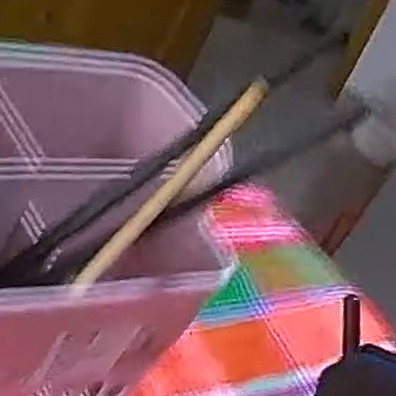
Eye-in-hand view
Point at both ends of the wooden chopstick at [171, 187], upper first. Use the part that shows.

[263, 85] and [76, 289]

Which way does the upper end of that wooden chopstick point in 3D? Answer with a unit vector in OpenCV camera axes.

[0.66, -0.69, -0.29]

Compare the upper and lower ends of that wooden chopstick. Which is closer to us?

The upper end

